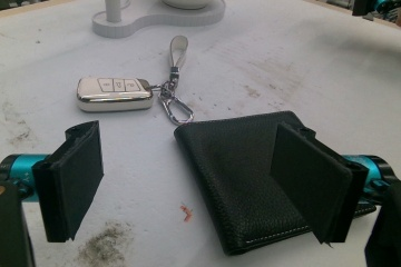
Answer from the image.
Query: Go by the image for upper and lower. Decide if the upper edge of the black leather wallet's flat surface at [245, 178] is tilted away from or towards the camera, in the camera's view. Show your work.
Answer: Normal (right, down, forward): [0.19, -0.68, -0.71]
Result: away
